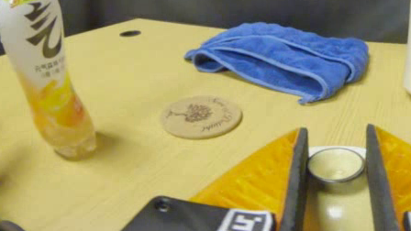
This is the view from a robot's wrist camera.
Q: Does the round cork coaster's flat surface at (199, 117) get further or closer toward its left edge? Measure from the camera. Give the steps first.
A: Normal (right, down, forward): [-0.14, -0.84, -0.53]
Result: further
